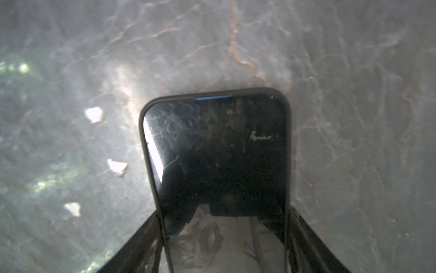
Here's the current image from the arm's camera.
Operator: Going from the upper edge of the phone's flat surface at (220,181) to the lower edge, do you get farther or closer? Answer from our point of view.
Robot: Farther
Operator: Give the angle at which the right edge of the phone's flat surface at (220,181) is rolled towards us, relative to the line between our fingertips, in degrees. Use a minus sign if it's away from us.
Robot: -2
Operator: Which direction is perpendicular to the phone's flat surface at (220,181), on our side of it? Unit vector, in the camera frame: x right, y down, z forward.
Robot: (0.01, 0.23, -0.97)
